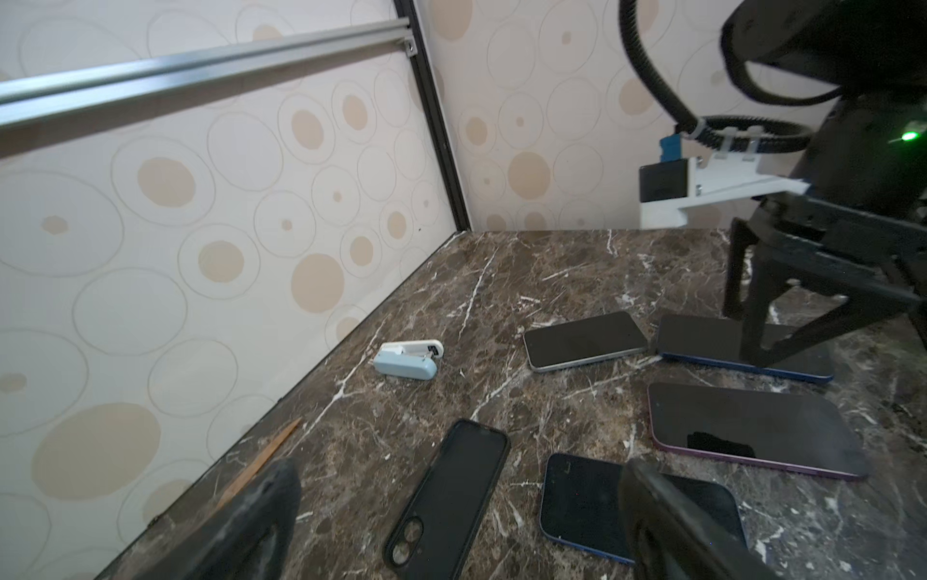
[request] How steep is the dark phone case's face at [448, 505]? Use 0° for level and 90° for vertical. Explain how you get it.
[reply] Normal (right, down, forward): x=-0.26, y=-0.81, z=-0.53
Up: x=-0.27, y=-0.81, z=-0.52
Result: 1 degree
